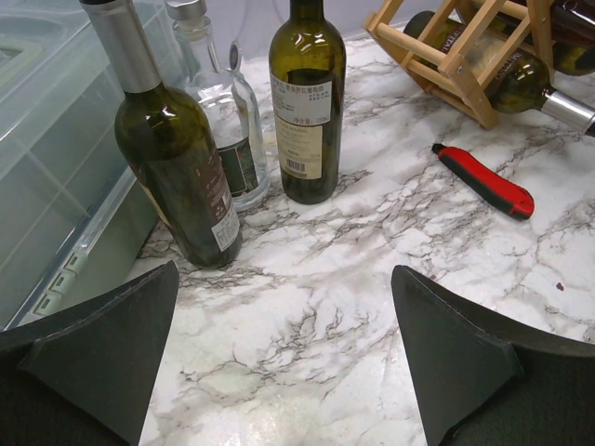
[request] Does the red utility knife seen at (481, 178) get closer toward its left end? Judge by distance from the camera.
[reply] No.
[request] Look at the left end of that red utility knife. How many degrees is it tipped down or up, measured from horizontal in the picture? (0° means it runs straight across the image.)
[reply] 36 deg up.
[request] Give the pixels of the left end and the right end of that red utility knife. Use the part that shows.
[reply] (434, 143) and (531, 215)
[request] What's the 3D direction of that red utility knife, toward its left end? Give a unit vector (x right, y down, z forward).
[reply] (-0.53, -0.65, 0.55)
